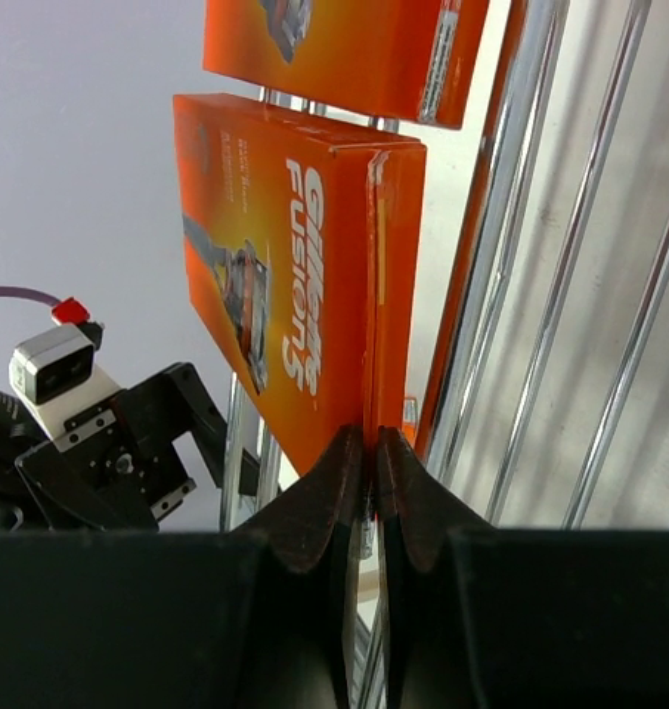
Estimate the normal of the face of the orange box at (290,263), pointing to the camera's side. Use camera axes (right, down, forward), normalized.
[-0.92, 0.15, -0.37]
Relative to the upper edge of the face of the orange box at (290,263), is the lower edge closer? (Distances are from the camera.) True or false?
False
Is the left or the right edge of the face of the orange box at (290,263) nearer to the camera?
Right
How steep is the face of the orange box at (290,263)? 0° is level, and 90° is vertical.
7 degrees
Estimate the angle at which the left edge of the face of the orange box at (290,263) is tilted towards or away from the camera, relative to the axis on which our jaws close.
Away by 63 degrees
